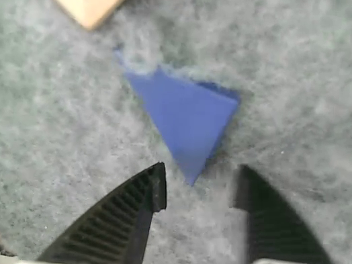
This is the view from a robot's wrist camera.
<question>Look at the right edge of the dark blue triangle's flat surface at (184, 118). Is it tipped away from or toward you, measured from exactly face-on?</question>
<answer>Toward me</answer>
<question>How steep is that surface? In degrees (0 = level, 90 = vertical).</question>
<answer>12 degrees</answer>
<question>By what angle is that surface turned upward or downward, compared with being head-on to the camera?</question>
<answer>26 degrees downward</answer>
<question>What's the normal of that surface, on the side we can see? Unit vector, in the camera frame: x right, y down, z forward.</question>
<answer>(-0.40, 0.44, -0.80)</answer>
